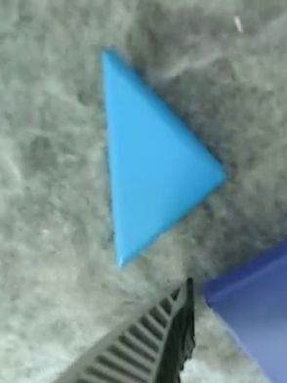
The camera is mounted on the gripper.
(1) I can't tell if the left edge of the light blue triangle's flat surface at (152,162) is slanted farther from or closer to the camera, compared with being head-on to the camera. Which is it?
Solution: Farther
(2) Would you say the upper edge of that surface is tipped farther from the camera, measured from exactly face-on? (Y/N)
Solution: N
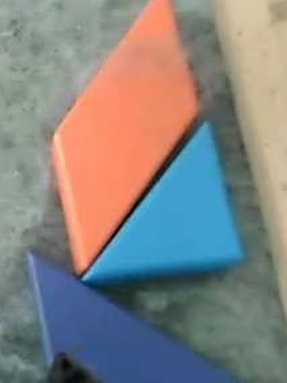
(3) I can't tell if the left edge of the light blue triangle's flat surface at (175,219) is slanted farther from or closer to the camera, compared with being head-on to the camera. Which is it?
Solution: Closer
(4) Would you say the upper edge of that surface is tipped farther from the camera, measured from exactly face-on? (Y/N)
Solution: Y
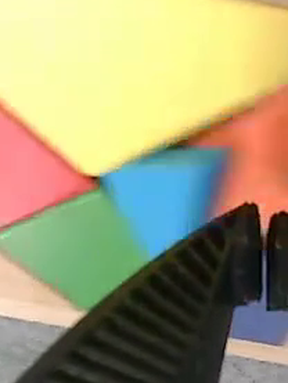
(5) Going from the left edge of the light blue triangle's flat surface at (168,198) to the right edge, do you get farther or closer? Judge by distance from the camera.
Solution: Closer
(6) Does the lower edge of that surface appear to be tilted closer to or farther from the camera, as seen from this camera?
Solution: Farther
